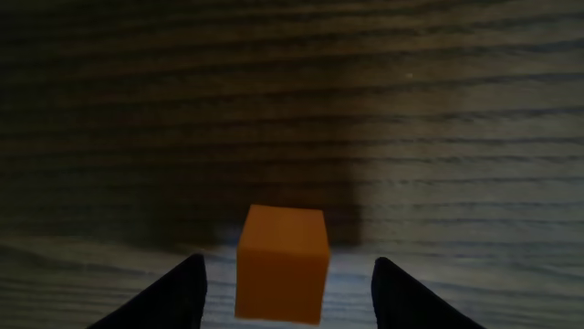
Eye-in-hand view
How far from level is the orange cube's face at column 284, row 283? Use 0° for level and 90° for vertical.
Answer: 5 deg.
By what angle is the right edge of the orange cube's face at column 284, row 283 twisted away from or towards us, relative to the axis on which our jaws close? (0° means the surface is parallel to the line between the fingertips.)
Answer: Away by 3 deg.
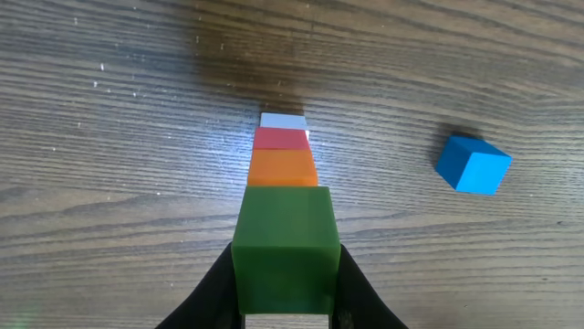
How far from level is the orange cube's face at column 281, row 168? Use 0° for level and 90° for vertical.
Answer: 85 deg.
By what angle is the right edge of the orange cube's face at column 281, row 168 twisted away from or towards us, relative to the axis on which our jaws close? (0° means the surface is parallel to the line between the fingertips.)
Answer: Towards by 2 deg.
